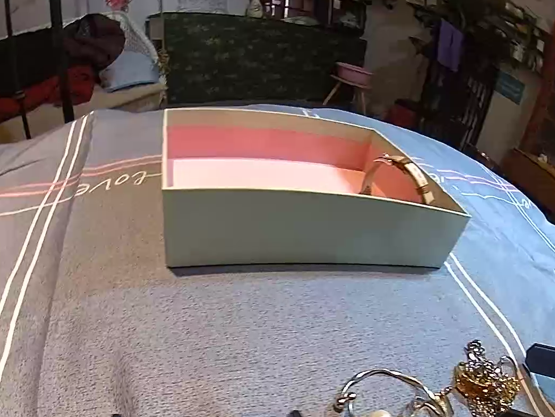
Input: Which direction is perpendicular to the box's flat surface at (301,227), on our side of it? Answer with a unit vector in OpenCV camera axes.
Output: (0.26, 0.52, -0.82)
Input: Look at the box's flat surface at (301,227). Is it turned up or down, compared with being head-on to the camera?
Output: Down.
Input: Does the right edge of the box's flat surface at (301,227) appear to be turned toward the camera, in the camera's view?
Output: Nope.
